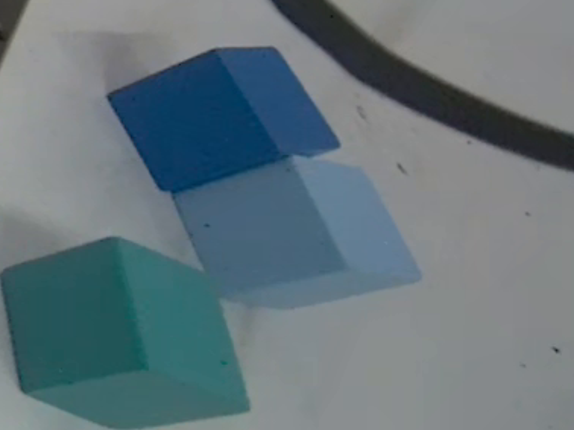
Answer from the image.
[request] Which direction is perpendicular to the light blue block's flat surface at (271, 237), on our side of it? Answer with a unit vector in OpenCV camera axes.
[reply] [-0.47, -0.01, -0.88]
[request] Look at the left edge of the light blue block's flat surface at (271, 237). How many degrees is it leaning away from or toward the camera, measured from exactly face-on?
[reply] away from the camera by 28 degrees
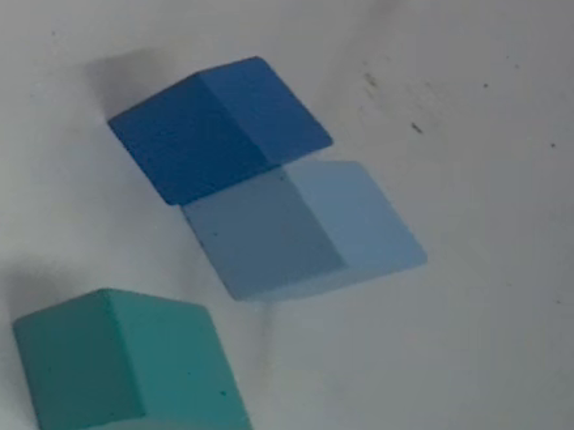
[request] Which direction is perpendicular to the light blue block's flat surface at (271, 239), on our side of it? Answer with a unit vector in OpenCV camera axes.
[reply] [-0.51, 0.12, -0.85]
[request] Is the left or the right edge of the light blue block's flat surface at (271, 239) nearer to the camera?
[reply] the right edge
